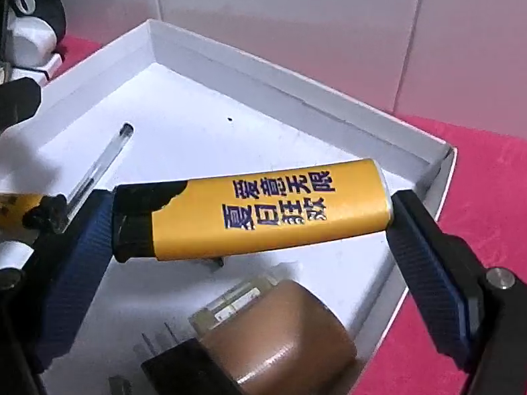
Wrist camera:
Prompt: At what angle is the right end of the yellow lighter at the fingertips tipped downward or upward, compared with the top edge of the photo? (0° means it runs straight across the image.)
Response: Upward by 8°.

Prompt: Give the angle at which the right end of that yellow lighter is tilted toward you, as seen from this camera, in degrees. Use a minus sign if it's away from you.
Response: -5

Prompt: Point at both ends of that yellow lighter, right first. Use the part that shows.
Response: x=388, y=191 and x=114, y=230

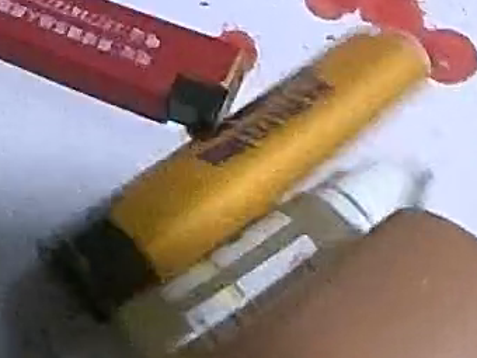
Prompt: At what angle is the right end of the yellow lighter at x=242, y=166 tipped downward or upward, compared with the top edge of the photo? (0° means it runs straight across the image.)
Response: Upward by 37°.

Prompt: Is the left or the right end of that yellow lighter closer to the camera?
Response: The left end.

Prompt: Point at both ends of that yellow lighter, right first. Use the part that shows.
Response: x=410, y=35 and x=69, y=289

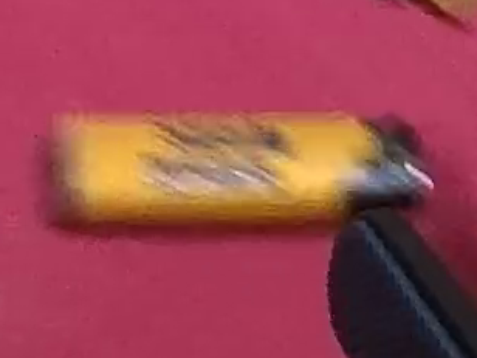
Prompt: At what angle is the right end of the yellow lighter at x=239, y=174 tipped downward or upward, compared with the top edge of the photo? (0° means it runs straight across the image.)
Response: Upward by 1°.

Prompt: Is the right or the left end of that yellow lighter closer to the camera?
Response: The left end.

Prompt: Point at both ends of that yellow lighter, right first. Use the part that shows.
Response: x=429, y=166 and x=47, y=176

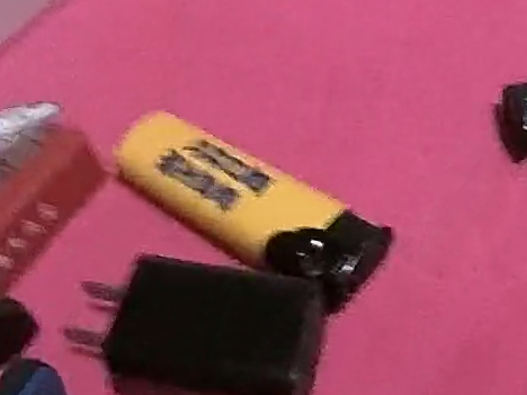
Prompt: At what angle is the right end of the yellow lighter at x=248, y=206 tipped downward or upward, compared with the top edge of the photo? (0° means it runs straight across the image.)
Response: Downward by 30°.

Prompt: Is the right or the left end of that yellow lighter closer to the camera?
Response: The right end.

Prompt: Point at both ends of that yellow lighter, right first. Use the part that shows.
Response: x=373, y=275 and x=124, y=133

